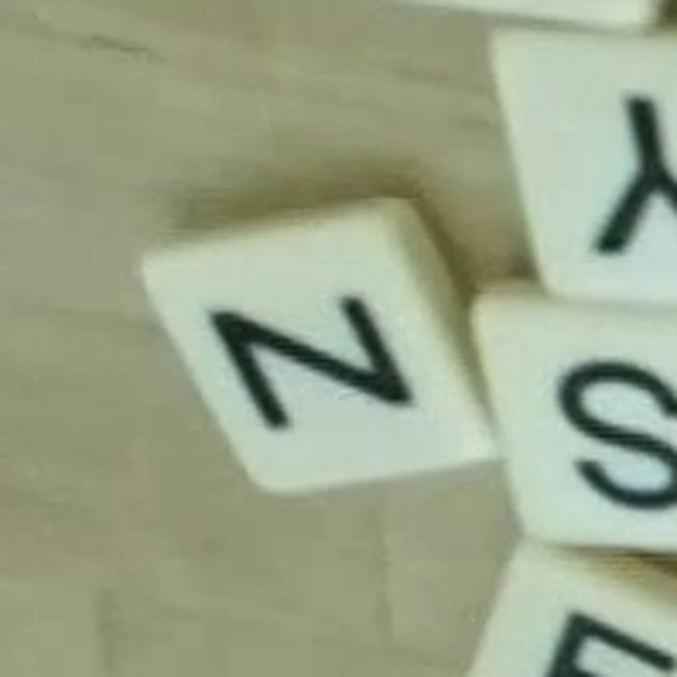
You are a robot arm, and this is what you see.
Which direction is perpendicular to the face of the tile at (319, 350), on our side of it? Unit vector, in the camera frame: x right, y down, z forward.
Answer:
x=-0.49, y=0.42, z=-0.76
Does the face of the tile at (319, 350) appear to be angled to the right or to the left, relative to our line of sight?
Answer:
left
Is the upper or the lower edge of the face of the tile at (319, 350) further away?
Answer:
lower
